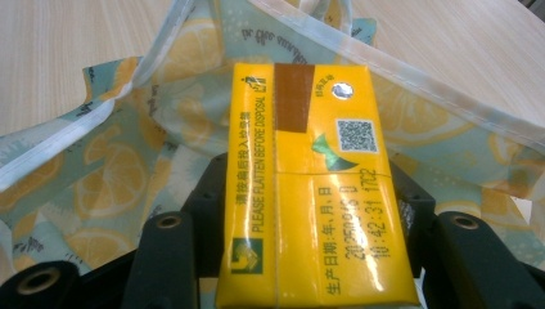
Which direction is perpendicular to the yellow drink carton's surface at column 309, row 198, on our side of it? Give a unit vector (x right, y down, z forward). x=-0.07, y=-0.42, z=-0.91
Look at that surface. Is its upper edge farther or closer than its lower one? Farther.
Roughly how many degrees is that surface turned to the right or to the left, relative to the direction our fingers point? 6 degrees to the left.
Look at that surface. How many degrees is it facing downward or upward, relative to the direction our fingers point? 43 degrees upward.
